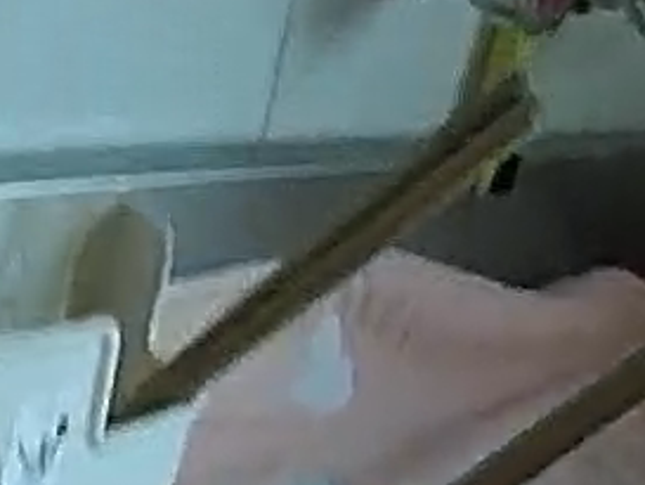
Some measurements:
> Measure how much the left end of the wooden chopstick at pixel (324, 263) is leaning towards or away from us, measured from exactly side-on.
Away from us by 17°.
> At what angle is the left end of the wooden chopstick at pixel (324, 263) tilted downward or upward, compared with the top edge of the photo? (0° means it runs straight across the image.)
Downward by 38°.
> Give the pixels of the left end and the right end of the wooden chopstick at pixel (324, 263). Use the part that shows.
(116, 427) and (529, 98)
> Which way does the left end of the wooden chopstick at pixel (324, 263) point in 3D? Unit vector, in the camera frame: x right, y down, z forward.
(-0.75, 0.60, 0.27)
